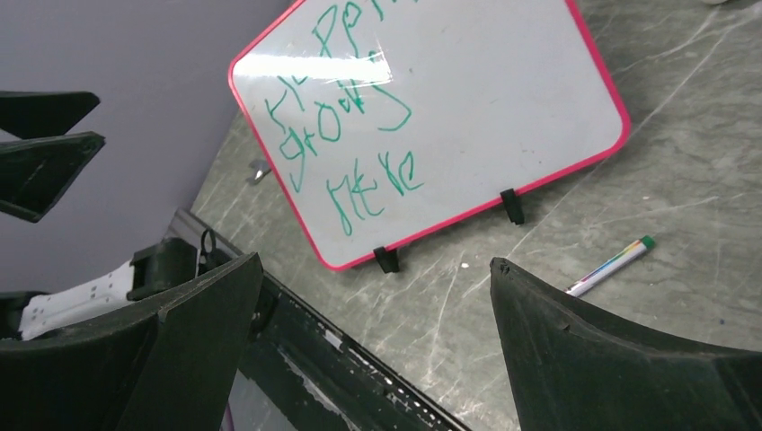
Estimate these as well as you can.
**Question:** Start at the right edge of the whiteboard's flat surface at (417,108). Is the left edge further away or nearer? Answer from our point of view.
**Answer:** further away

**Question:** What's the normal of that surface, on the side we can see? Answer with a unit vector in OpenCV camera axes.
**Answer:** (-0.41, 0.24, -0.88)

